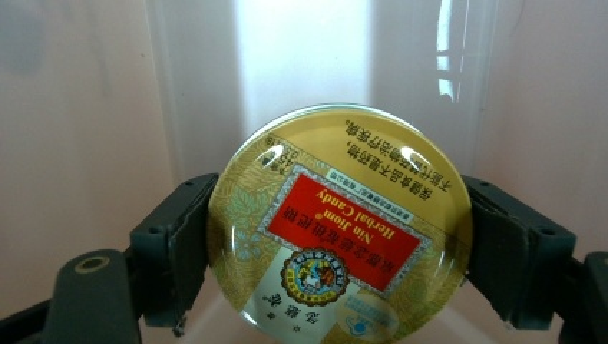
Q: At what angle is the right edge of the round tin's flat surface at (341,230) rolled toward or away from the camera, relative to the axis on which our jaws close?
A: 2° toward
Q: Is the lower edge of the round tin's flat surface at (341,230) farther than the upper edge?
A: Yes
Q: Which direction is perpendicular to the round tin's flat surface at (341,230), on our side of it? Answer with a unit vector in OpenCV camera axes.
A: x=-0.04, y=0.20, z=-0.98
